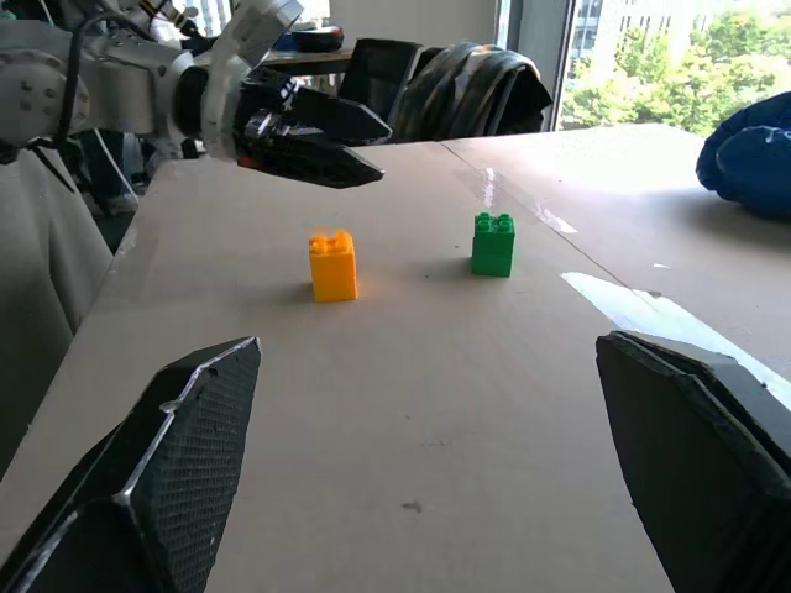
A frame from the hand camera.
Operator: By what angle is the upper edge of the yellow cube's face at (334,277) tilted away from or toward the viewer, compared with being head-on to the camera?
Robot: 34 deg toward
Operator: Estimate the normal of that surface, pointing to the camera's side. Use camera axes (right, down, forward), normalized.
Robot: [0.12, 0.59, -0.80]
